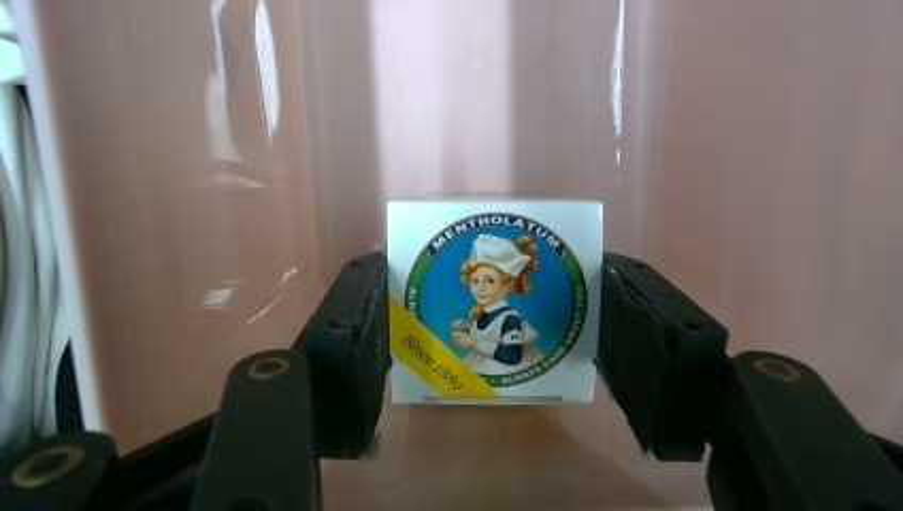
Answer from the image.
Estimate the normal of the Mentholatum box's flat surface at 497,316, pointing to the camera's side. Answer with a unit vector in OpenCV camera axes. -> [0.00, 0.11, -0.99]
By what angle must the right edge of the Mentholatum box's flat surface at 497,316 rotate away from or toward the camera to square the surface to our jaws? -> turn it away from the camera by 1 degree
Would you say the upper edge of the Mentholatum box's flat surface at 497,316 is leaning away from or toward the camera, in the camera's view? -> toward the camera
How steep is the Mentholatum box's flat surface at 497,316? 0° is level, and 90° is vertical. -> 5 degrees
